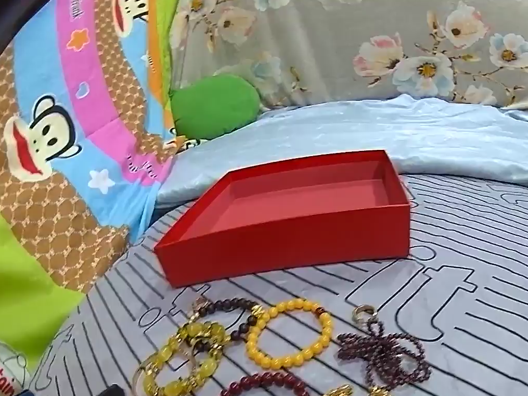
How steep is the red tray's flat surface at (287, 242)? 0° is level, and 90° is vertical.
88°
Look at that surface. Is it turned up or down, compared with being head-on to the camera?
Down
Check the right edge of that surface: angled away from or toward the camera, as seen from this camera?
Toward
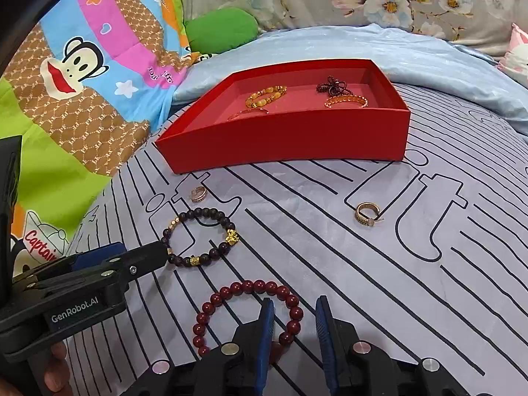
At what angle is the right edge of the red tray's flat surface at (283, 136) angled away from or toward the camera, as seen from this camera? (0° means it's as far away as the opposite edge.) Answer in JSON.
{"direction": "toward", "degrees": 11}
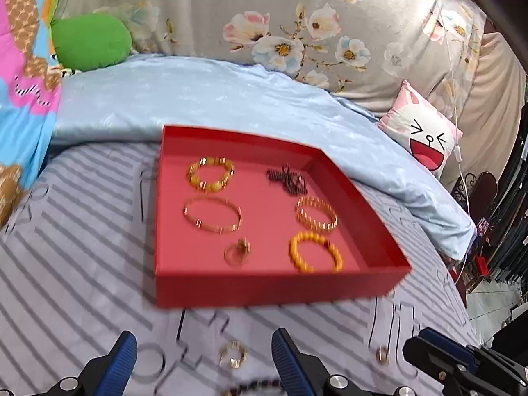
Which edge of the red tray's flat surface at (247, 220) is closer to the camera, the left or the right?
The left edge
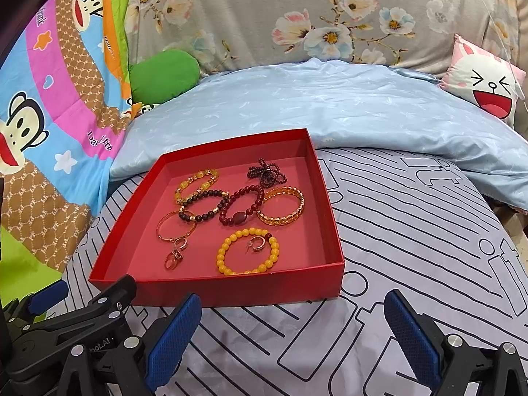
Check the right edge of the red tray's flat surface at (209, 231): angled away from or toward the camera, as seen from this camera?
Toward
